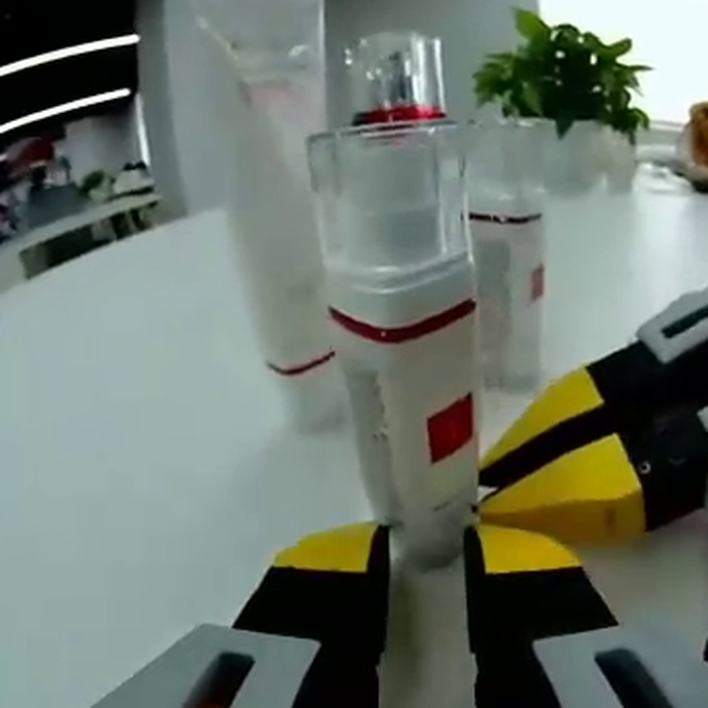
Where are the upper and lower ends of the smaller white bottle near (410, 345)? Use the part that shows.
(395, 123) and (427, 566)
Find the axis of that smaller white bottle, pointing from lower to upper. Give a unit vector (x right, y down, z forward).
(-0.12, -0.89, -0.43)
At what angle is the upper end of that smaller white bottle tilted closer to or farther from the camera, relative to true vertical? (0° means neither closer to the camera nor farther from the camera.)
Farther from the camera by 3 degrees.
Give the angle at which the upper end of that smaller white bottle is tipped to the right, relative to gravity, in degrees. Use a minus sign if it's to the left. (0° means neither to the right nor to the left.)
1
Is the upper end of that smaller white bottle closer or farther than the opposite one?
Closer.
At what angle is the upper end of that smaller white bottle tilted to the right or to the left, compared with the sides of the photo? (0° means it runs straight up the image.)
To the left by 4 degrees.
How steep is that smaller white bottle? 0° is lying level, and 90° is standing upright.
86 degrees.
